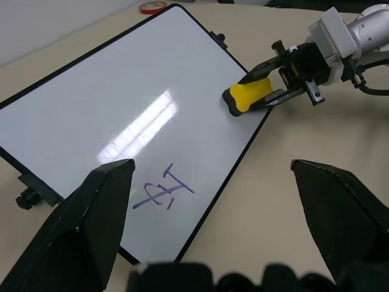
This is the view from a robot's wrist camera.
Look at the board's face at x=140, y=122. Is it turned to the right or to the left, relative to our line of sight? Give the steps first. Normal (right, down, forward): x=0.46, y=-0.36, z=-0.81
Result: To the right.
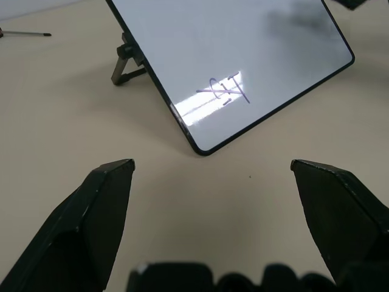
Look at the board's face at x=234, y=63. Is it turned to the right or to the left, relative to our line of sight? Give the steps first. Normal (right, down, forward): x=0.36, y=-0.18, z=-0.92
Result: To the right.
